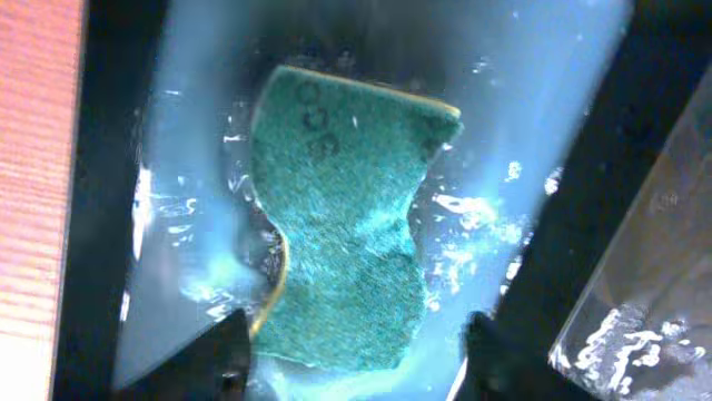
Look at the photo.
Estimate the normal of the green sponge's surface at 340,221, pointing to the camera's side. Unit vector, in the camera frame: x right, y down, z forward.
x=0.12, y=0.33, z=-0.94
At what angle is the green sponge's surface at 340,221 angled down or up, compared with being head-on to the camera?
23° down
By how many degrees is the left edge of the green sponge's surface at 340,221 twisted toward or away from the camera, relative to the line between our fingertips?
8° toward
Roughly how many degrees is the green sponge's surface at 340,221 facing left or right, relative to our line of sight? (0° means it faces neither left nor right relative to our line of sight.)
5° right
